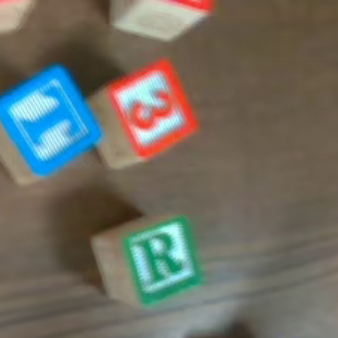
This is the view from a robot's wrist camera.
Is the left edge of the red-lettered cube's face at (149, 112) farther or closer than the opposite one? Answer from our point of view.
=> closer
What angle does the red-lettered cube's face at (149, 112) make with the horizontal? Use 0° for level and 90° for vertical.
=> 2 degrees
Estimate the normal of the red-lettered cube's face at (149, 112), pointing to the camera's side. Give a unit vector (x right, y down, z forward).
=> x=0.48, y=-0.10, z=-0.87
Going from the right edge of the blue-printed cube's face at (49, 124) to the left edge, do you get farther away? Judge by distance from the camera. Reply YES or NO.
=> NO
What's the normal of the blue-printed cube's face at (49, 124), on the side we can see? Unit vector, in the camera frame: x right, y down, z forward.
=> x=0.48, y=-0.11, z=-0.87
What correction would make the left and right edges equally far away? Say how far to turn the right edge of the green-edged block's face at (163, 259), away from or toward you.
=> turn it 30 degrees toward me
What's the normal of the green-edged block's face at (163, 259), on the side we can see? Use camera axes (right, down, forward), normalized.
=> x=0.51, y=-0.17, z=-0.84
